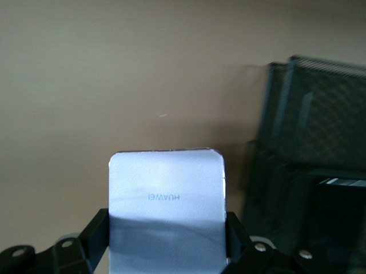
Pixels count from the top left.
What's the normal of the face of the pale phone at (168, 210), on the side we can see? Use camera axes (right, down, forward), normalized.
x=-0.08, y=-0.08, z=-0.99
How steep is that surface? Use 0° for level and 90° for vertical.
17 degrees.
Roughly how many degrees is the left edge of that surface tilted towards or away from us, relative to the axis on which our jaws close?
Away by 4 degrees.
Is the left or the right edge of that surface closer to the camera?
Right.
